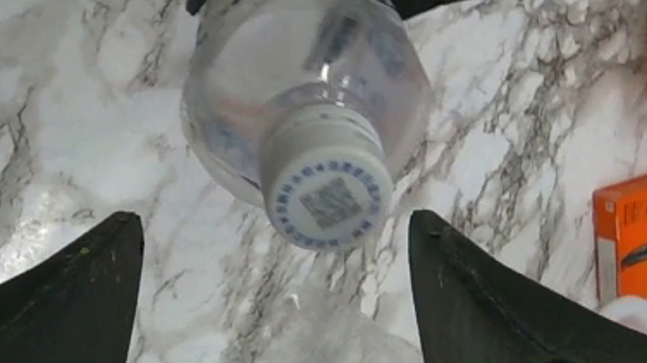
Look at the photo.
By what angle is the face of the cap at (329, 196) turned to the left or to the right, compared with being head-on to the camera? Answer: 10 deg to the right
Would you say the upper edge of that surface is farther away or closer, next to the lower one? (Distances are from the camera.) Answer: Closer
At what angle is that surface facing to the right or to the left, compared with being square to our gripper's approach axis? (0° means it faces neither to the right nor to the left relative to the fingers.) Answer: 6 deg to the right
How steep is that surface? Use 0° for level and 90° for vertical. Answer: 32 deg
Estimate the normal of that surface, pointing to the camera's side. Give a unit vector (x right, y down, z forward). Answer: (0.13, 0.60, -0.79)
